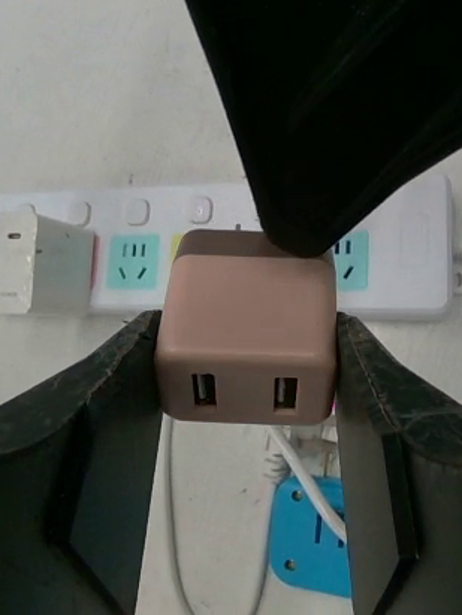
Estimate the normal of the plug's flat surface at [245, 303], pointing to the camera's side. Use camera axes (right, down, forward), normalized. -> x=-0.05, y=-0.64, z=-0.77
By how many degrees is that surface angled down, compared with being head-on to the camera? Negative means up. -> -40
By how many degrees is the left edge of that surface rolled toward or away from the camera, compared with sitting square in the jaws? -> Toward the camera by 1°
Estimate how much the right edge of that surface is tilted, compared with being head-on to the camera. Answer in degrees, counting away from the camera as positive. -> -2
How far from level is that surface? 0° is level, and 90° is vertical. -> 36°
